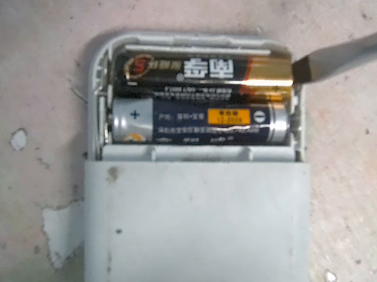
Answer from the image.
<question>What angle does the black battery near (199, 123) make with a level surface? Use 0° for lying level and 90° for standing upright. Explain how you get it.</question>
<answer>Ends: left (111, 121); right (288, 126)
Axis, right to left (right, down, forward): [-1.00, -0.03, -0.07]
Up: [0.11, -0.02, -0.99]
Result: 2°.</answer>
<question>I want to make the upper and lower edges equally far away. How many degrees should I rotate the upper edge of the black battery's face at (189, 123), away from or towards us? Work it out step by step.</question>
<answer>Normal (right, down, forward): [0.07, -0.05, -1.00]
Result: Turn it 5° towards us.</answer>
